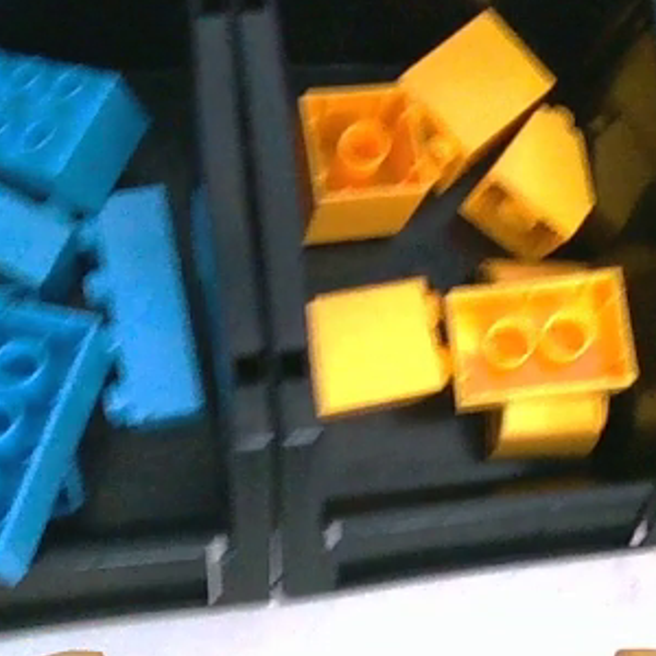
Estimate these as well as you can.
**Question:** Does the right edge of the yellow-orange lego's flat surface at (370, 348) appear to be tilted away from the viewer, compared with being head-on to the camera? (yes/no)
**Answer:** Yes.

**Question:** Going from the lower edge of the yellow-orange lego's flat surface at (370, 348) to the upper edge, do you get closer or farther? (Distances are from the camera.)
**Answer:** Farther.

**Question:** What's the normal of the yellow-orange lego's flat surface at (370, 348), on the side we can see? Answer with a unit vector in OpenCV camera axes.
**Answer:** [0.15, -0.22, -0.96]

